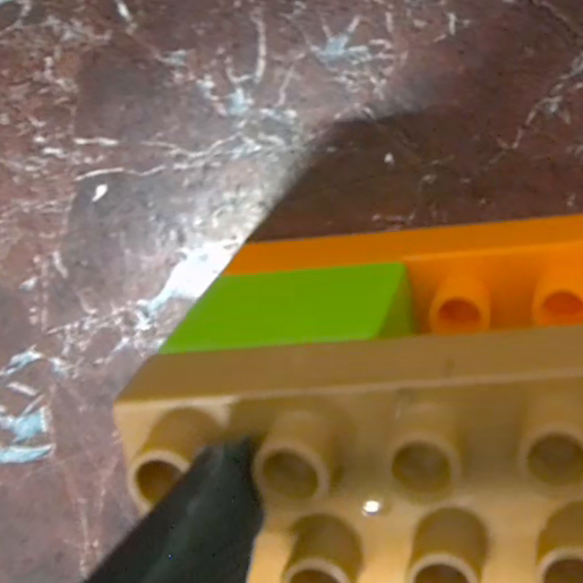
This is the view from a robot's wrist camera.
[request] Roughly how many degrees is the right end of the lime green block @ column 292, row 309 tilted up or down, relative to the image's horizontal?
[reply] 8° up.
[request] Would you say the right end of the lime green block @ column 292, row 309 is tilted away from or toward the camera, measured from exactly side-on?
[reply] Toward the camera.
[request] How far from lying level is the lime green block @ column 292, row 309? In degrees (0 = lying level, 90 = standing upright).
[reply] 7°.
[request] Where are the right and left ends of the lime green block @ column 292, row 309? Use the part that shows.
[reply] column 411, row 293 and column 160, row 326
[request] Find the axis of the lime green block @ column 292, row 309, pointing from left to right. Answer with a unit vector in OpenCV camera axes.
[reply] x=0.96, y=-0.08, z=-0.28
